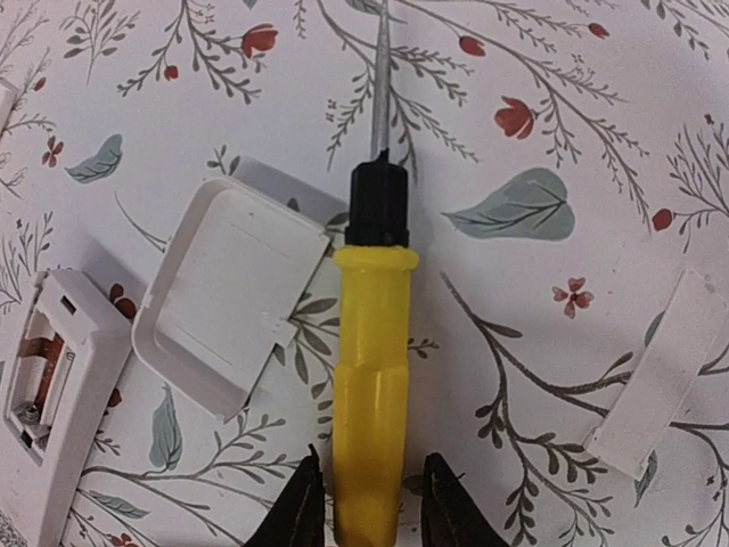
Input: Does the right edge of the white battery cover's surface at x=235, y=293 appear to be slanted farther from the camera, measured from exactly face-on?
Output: no
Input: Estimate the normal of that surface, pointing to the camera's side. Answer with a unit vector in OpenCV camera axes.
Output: [-0.08, -0.02, -1.00]
